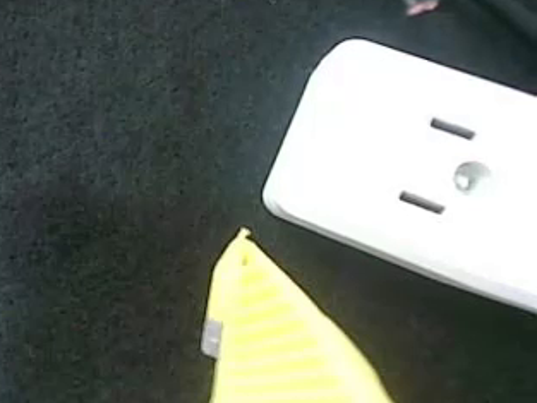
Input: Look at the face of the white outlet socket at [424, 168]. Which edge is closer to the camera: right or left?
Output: left
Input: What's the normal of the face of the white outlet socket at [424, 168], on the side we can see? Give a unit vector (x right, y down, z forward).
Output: x=0.07, y=-0.06, z=-1.00
